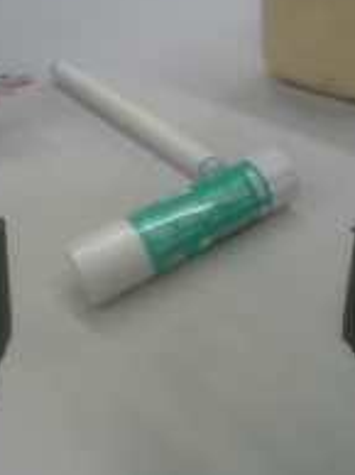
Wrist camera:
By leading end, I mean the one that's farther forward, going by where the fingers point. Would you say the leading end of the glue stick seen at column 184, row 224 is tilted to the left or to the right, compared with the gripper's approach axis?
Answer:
right
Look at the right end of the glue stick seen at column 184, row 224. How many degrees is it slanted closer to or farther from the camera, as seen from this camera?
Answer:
farther by 21 degrees
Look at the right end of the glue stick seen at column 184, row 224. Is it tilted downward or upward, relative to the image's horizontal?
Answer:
up
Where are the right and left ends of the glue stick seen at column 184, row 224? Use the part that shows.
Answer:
column 293, row 167 and column 78, row 279
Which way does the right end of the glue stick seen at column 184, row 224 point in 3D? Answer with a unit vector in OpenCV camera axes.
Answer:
(0.84, -0.45, 0.31)
